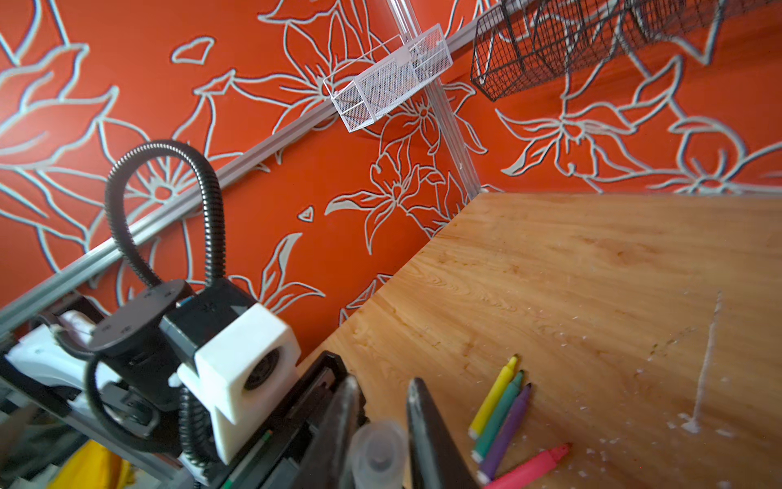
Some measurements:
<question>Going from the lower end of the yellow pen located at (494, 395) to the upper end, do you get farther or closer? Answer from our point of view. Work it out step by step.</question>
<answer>Ends: upper (516, 355); lower (471, 438)
Axis, lower to upper (right, down, forward): (0.65, -0.62, 0.43)
Result: farther</answer>
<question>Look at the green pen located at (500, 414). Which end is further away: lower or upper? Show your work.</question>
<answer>Ends: upper (523, 370); lower (475, 460)
Axis, lower to upper (right, down, forward): (0.66, -0.61, 0.44)
Result: upper</answer>
